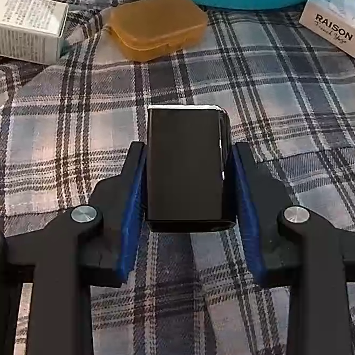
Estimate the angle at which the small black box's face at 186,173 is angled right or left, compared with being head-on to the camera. right by 2 degrees
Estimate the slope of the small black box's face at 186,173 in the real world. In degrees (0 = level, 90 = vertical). 19 degrees
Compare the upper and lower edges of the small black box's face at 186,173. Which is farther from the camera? upper
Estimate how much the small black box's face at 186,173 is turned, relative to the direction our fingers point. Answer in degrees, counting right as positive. 2
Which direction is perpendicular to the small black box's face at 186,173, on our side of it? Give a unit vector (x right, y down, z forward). [0.00, -0.16, -0.99]
